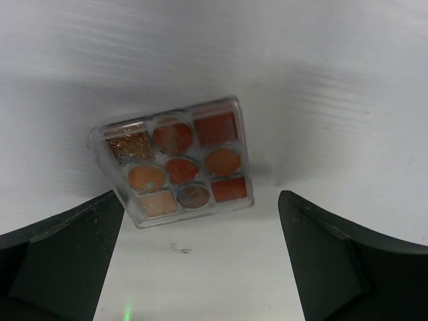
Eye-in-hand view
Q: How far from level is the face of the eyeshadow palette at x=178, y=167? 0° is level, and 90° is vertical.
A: 6 degrees
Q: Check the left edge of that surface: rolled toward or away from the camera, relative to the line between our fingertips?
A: toward
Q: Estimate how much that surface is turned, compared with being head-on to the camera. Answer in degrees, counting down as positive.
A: 34
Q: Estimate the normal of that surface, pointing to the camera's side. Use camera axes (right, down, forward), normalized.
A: x=0.15, y=0.54, z=-0.83
